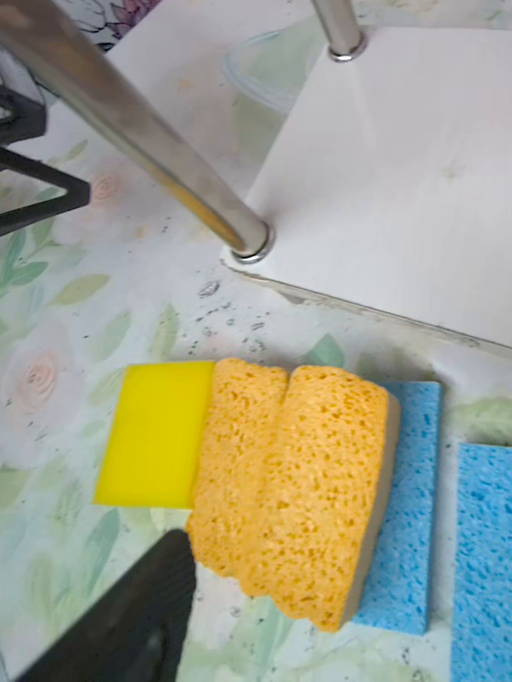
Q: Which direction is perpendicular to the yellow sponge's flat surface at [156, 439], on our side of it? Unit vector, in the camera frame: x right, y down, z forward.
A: (-0.49, -0.34, -0.80)
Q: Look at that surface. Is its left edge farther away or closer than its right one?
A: farther away
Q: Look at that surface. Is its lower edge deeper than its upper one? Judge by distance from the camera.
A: no
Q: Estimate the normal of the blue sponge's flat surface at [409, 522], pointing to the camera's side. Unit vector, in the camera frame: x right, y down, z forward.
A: (-0.50, -0.34, -0.80)
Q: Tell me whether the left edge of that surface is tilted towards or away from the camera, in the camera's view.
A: away
